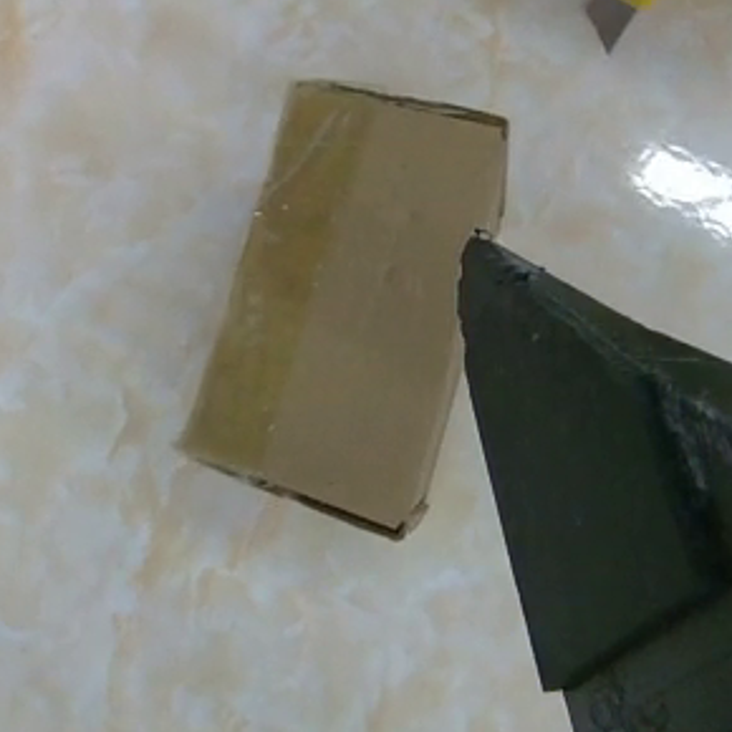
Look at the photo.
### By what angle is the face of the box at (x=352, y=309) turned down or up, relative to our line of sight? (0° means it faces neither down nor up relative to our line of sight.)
Up by 7°

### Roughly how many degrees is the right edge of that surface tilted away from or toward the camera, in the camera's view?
Toward the camera by 6°

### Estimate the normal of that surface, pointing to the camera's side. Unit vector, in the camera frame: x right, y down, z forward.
(-0.09, -0.06, -0.99)

